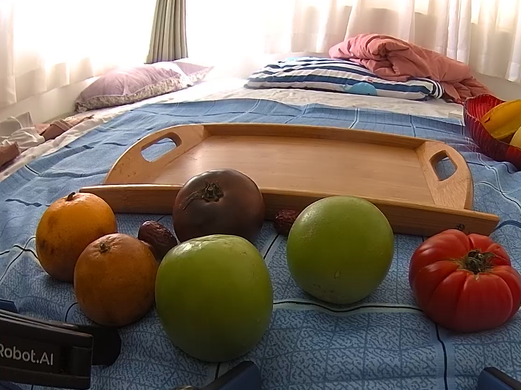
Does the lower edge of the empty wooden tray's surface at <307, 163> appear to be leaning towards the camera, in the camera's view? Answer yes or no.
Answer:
Yes.
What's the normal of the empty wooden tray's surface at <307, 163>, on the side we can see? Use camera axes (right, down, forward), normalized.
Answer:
[-0.05, -0.91, -0.41]
